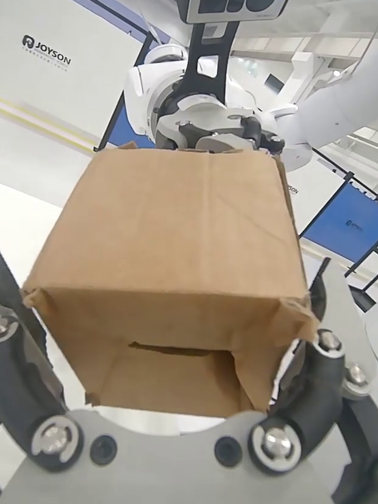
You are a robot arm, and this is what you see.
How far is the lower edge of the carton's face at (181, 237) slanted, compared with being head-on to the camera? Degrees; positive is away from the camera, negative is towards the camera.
-42
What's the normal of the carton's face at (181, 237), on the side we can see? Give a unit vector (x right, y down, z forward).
x=0.04, y=-0.63, z=-0.78
